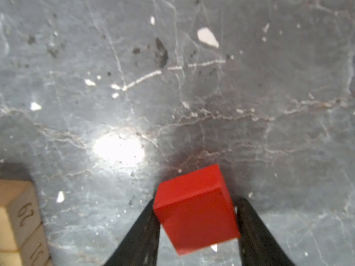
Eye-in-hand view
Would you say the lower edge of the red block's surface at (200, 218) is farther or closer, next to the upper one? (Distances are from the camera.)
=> farther
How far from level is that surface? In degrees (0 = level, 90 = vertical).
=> 1 degree
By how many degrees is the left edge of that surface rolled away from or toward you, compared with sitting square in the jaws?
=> 0 degrees
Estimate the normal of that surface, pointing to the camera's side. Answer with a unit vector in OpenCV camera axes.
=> (-0.10, 0.48, -0.87)
